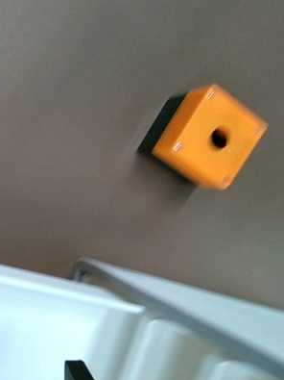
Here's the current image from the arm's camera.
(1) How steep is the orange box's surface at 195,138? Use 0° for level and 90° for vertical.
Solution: 0°
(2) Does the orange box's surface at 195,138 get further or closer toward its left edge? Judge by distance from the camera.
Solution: closer
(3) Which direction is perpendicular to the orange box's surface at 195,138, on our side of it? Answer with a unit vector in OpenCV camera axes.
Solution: [0.52, 0.09, -0.85]
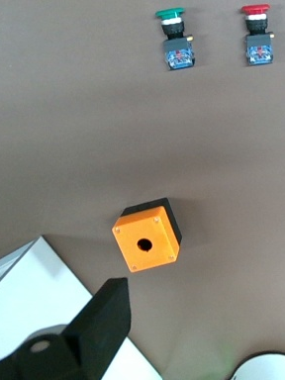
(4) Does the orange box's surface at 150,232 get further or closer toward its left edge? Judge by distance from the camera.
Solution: further
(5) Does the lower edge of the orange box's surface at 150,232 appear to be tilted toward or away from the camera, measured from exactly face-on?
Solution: away
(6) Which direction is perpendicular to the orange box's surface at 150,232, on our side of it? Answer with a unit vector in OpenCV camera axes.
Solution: [-0.23, 0.40, -0.89]
